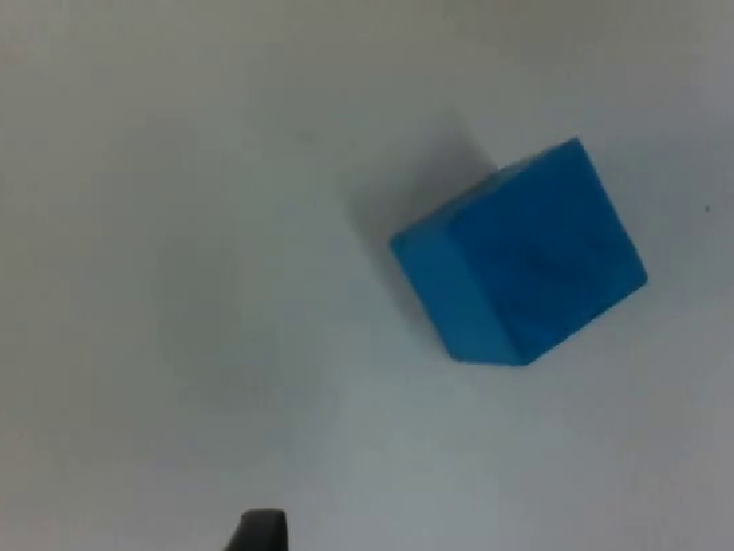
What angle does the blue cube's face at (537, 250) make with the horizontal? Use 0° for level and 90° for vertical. 7 deg
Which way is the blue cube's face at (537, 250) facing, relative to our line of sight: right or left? Right
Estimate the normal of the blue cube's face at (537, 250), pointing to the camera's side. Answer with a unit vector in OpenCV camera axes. x=0.24, y=-0.07, z=-0.97
